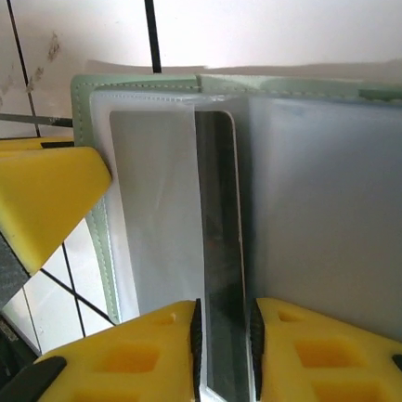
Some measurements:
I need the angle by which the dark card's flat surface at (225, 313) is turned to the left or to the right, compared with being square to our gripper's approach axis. left by 33°
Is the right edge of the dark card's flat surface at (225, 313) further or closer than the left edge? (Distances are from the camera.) closer
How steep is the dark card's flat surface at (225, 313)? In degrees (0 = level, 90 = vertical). 11°
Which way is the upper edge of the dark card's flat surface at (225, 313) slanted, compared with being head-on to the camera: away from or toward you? toward
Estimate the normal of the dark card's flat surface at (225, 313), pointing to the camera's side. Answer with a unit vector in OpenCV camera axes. (-0.58, 0.25, -0.77)
